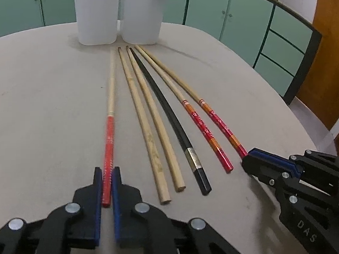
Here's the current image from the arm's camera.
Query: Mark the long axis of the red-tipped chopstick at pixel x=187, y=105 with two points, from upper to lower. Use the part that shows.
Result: x=136, y=45 and x=230, y=172
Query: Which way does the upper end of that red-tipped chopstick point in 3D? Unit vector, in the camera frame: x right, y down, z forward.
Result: x=-0.44, y=-0.73, z=0.53
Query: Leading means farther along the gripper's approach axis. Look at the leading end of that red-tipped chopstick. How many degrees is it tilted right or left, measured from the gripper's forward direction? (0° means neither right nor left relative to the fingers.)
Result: Left by 16°
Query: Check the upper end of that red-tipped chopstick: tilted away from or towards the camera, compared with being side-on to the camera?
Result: Away
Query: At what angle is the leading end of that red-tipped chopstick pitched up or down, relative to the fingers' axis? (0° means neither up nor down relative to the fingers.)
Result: Up by 34°
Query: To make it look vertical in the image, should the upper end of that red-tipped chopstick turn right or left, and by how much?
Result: Turn it right by 37°
